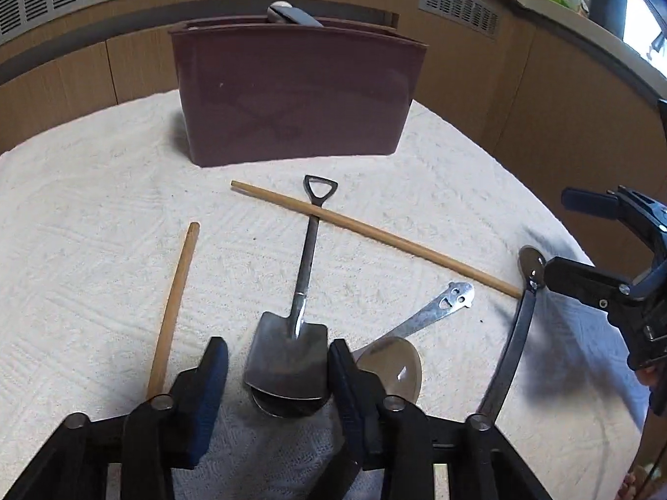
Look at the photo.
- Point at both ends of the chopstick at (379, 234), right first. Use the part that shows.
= (520, 295) and (230, 184)
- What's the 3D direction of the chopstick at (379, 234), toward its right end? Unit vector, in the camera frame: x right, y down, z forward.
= (0.94, 0.34, -0.06)
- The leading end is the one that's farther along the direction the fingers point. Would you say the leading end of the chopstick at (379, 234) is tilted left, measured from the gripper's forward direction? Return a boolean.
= true
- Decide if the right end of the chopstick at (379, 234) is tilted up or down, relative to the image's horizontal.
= down
